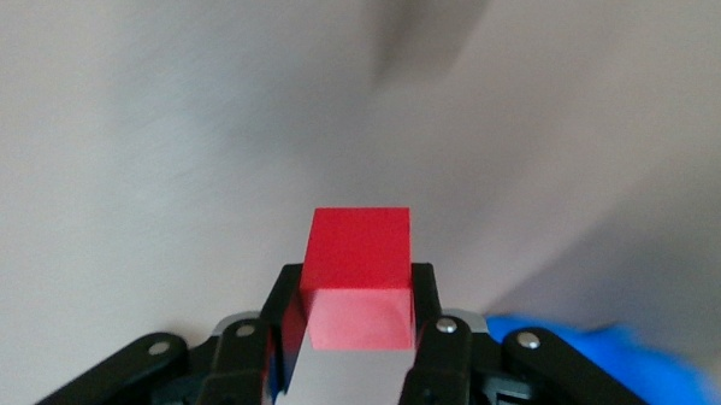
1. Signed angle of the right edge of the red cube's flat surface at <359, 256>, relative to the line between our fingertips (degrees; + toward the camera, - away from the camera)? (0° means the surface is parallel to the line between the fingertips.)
2
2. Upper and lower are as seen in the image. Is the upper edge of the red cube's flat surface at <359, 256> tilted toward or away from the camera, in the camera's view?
away
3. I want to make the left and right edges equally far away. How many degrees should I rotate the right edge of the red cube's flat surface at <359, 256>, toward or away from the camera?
turn it away from the camera by 6°
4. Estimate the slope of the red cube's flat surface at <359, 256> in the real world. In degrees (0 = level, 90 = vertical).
87°
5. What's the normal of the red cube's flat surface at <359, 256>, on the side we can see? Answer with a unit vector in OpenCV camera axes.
x=-0.08, y=-0.75, z=-0.66
